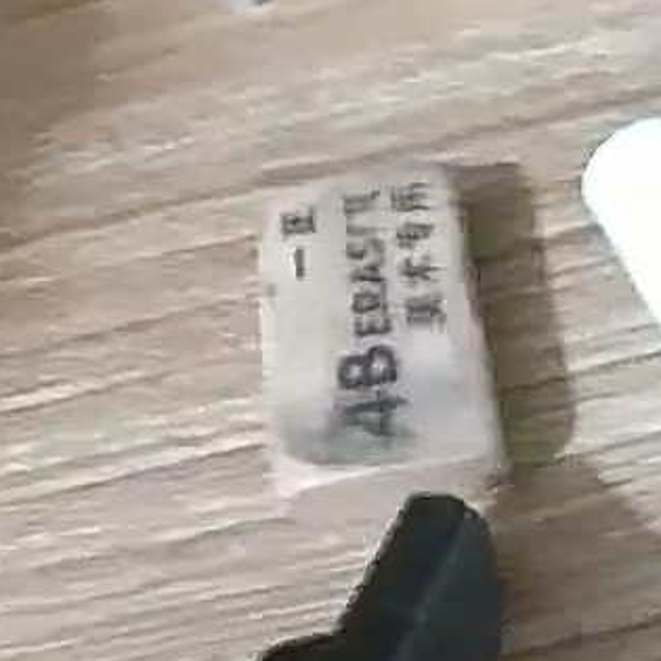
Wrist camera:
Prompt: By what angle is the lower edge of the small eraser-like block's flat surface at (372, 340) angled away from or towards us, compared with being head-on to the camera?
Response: 32 degrees towards

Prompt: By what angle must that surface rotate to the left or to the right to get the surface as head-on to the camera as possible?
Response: Turn it 16 degrees right

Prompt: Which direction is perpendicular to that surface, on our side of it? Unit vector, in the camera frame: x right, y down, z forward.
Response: [-0.26, -0.52, -0.81]

